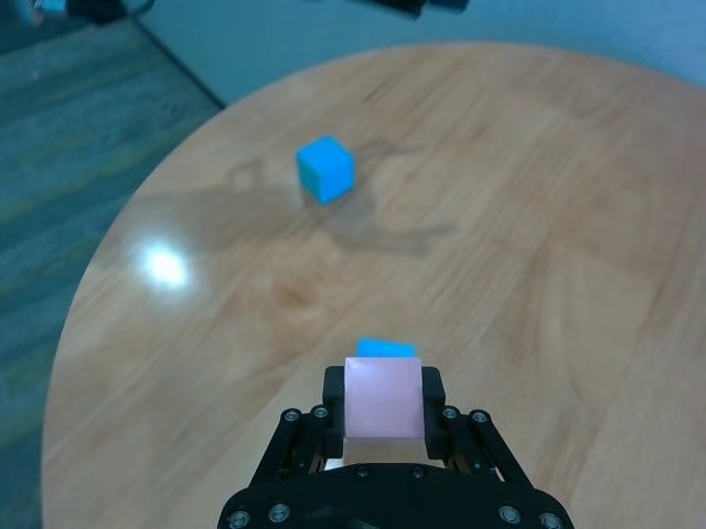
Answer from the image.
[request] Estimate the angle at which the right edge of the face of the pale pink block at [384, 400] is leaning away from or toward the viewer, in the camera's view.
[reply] Away by 5 deg
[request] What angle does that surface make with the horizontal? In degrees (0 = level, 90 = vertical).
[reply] 4 deg
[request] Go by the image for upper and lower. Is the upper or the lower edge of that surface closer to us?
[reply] Lower
